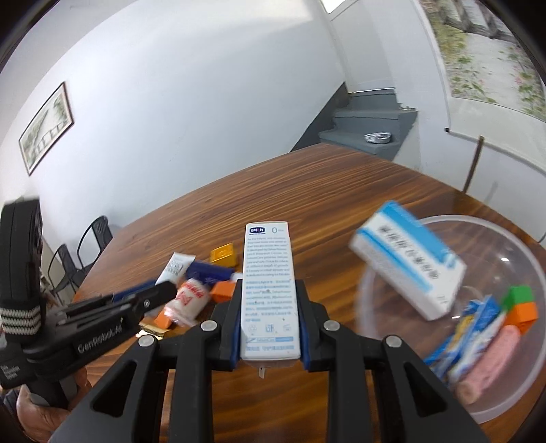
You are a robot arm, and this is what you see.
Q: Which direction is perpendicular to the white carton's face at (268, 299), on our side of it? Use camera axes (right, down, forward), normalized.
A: x=-0.02, y=-0.72, z=-0.70
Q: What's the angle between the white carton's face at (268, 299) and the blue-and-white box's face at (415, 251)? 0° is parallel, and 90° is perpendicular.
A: 8°.
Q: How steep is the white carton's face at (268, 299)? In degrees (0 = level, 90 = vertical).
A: 22°.
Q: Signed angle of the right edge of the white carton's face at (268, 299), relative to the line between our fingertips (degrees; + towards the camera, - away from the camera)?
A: 2
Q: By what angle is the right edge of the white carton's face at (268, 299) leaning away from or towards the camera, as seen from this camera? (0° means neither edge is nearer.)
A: 2° towards the camera.
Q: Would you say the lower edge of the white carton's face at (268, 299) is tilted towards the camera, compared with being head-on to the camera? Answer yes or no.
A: Yes.
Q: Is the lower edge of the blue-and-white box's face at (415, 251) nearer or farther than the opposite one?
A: Nearer.
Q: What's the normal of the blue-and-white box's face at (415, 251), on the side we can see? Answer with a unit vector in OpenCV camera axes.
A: x=-0.05, y=-0.62, z=-0.79
